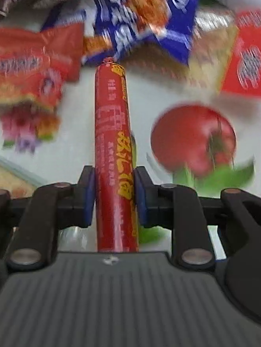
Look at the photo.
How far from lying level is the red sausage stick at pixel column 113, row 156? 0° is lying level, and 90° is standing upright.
8 deg
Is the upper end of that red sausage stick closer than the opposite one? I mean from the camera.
no
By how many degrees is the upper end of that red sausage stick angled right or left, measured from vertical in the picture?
left by 3 deg
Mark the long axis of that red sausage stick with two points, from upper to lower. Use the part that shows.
column 108, row 60 and column 119, row 252
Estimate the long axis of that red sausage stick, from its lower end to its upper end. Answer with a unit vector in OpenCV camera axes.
[-0.08, -0.89, 0.45]
